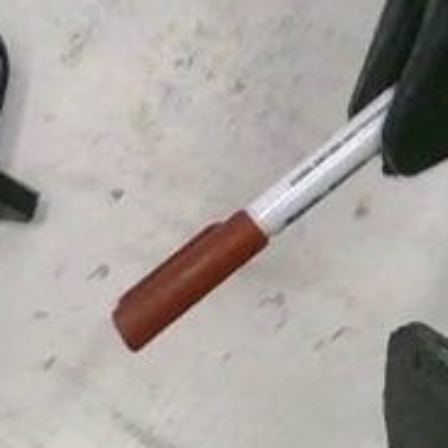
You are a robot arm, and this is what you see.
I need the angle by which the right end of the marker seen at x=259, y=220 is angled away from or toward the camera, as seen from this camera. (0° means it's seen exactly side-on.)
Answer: Away by 4°.
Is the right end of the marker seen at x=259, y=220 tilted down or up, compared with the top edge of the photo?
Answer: Up.
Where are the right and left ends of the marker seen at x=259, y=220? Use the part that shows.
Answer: x=406, y=107 and x=115, y=331
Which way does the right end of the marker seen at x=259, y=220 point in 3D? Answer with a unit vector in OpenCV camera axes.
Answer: (0.79, -0.61, 0.03)
